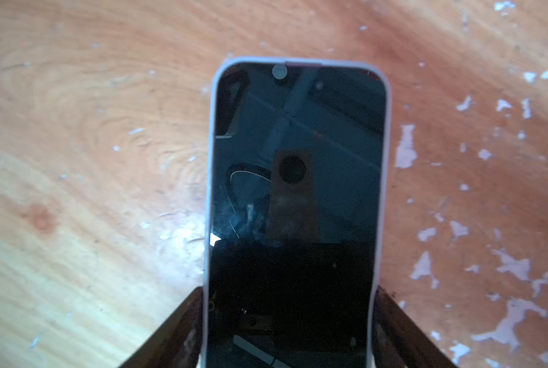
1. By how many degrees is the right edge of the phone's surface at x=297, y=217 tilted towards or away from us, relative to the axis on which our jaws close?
0°.
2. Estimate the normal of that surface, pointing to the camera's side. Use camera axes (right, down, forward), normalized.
[-0.05, 0.04, -1.00]
